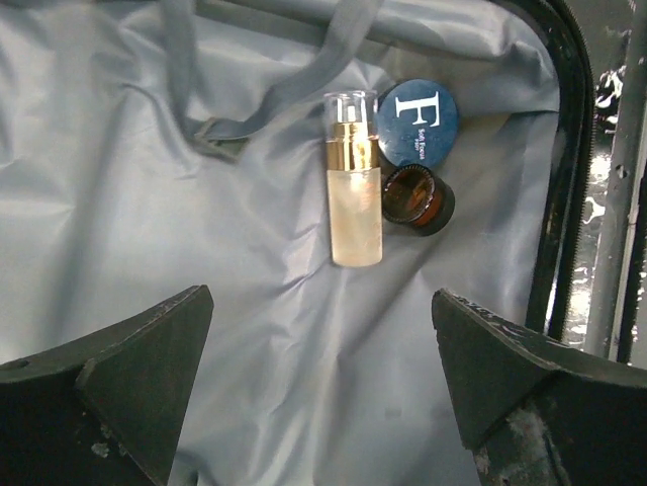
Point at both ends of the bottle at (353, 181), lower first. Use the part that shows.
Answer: (357, 266) and (348, 91)
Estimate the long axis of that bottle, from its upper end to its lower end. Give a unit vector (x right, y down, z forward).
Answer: [0.07, 0.95, 0.30]
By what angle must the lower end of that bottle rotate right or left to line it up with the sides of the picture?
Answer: Turn it 3 degrees left.
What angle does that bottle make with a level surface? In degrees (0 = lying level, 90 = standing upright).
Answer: 20 degrees.
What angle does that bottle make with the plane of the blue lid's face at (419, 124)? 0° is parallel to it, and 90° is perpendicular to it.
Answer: 1 degree.
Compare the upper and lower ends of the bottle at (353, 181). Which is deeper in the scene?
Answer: The lower end.
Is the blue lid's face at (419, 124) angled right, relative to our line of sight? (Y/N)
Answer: Y
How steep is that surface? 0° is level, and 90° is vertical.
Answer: 21 degrees.
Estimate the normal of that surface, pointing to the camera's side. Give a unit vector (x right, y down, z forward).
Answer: [0.17, 0.27, -0.95]
